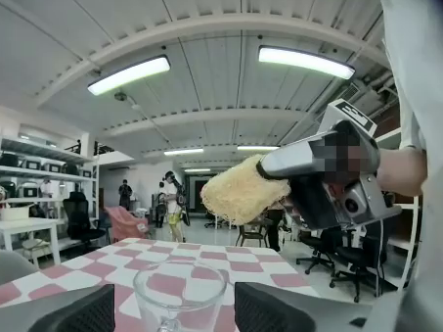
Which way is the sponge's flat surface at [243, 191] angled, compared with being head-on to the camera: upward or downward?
Up.

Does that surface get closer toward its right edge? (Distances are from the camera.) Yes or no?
No.

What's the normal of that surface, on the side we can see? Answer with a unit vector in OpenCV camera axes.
x=0.30, y=-0.47, z=-0.83

